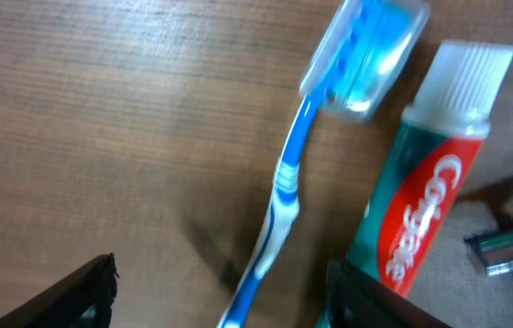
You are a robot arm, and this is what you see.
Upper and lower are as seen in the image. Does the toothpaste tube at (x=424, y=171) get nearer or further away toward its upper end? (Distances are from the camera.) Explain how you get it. Ends: upper (x=485, y=43); lower (x=373, y=280)
Axis, lower to upper (right, down, forward): x=0.19, y=-0.90, z=-0.38
Result: Nearer.
